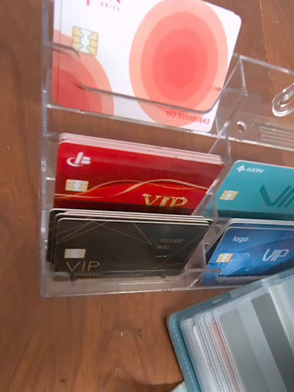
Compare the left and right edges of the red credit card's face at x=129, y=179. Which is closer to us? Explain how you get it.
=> Normal (right, down, forward): [0.16, 0.79, -0.59]
Result: The left edge
